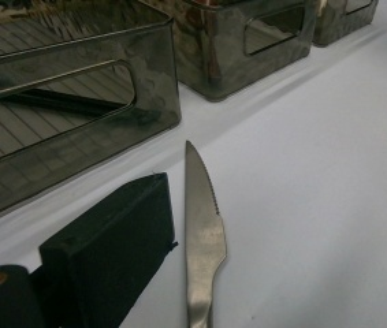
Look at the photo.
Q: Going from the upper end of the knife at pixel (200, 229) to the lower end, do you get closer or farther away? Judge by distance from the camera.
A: closer
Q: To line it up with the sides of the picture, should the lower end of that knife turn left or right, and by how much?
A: turn it left by 4°
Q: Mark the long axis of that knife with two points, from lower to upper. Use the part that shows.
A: (207, 327) and (195, 141)
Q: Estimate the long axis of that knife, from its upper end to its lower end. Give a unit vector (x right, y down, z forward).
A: (0.04, 0.70, -0.71)
